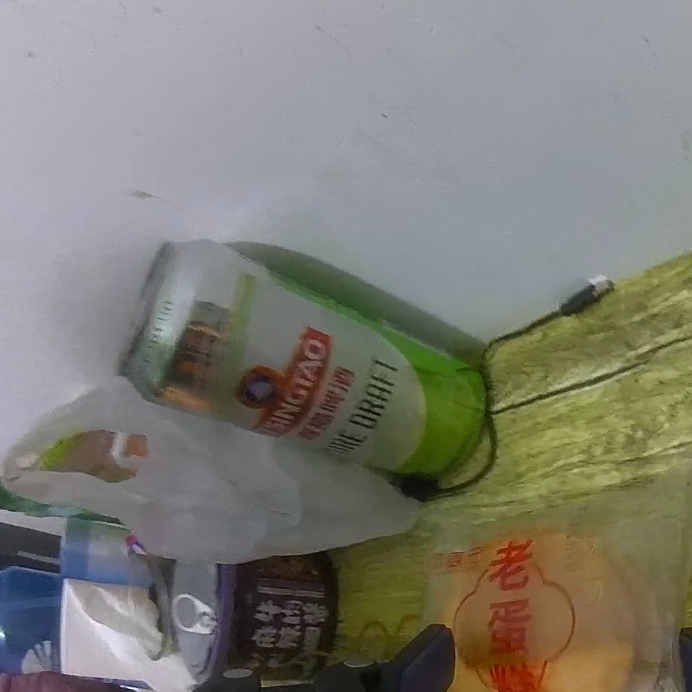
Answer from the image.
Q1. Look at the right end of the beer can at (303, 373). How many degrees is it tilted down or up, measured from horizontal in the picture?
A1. down by 22°

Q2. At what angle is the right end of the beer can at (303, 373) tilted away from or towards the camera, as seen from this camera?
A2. away from the camera by 26°

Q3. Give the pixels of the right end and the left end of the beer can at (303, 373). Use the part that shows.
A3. (477, 444) and (134, 306)

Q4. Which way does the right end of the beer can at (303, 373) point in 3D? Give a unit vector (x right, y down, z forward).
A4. [0.82, 0.38, 0.43]

